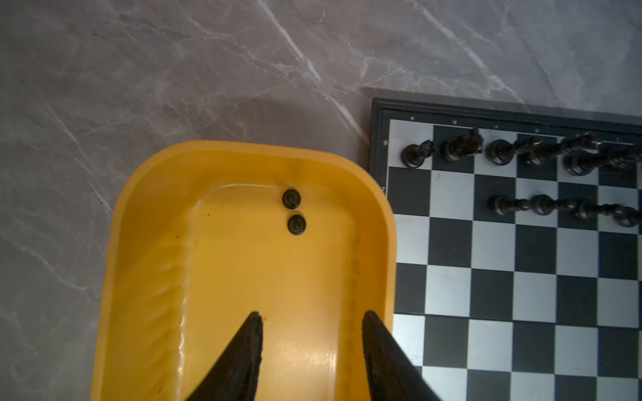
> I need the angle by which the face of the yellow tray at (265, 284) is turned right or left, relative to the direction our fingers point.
1 degree right
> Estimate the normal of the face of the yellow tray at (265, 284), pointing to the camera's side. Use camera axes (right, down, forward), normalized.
(0.05, -0.04, -1.00)
